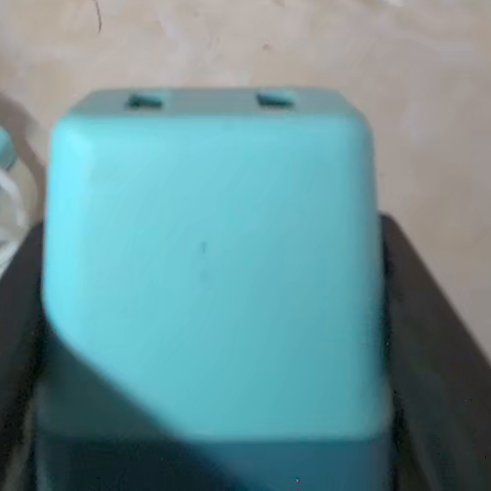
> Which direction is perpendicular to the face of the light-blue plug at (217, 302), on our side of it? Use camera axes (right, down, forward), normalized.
(0.06, 0.25, -0.97)
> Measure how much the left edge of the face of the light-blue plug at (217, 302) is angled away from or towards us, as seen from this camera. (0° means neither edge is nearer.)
1 degree towards
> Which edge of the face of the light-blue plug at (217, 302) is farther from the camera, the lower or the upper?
lower
